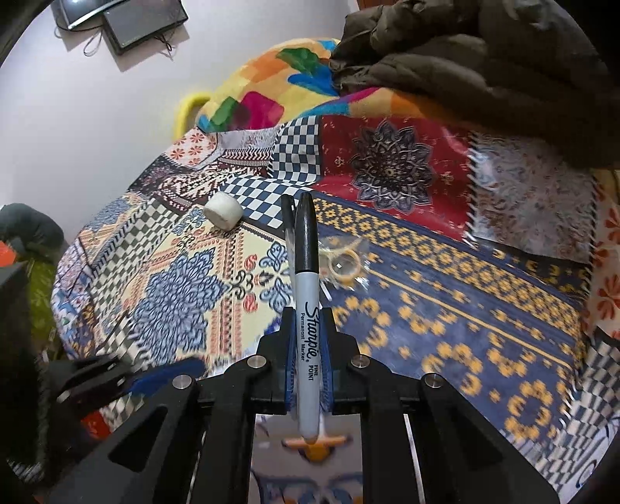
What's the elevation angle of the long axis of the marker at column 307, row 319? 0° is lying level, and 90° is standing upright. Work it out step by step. Ends: upper column 304, row 192; lower column 308, row 443
Axis, lower to upper (right, down, forward): [-0.02, -0.94, 0.34]
Up: [-0.27, -0.58, -0.77]
Result: 17°
